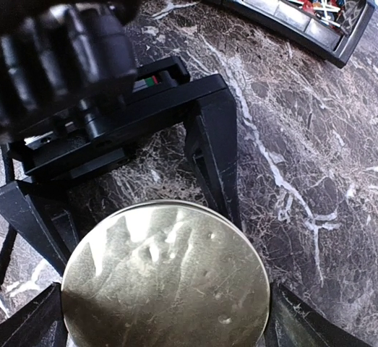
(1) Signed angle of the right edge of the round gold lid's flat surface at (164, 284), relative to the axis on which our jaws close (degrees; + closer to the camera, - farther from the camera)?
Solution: 2
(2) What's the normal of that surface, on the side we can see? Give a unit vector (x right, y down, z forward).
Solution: x=0.05, y=-0.23, z=-0.97
